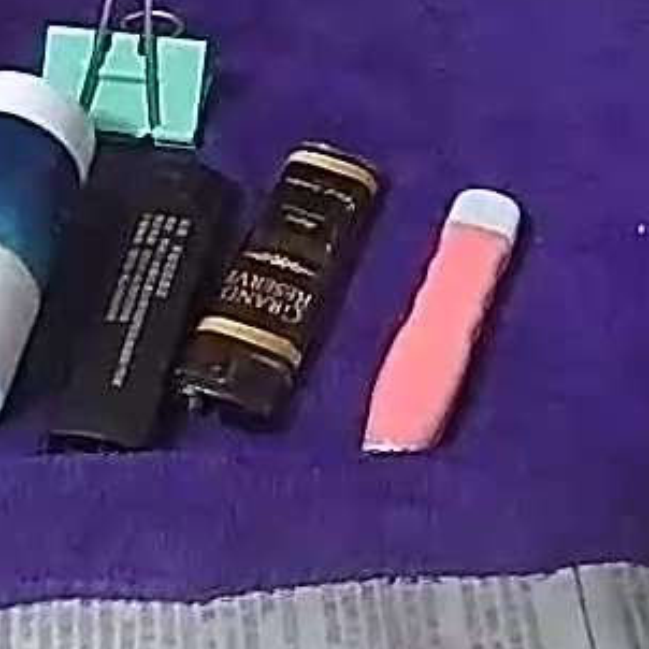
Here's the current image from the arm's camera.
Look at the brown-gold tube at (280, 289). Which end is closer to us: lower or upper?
lower

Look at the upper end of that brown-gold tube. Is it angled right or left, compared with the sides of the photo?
right

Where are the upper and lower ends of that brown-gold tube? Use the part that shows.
(347, 152) and (214, 426)

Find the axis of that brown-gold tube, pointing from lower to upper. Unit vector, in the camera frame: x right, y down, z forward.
x=0.32, y=-0.72, z=0.61

